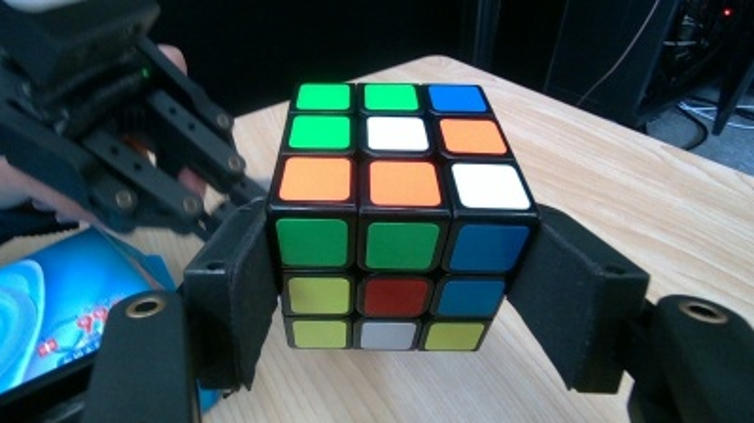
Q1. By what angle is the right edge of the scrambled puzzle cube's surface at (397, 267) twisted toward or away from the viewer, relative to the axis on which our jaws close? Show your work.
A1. Normal (right, down, forward): [0.05, 0.65, -0.76]
Line between the fingertips: [1.00, 0.01, 0.07]
Result: 0°.

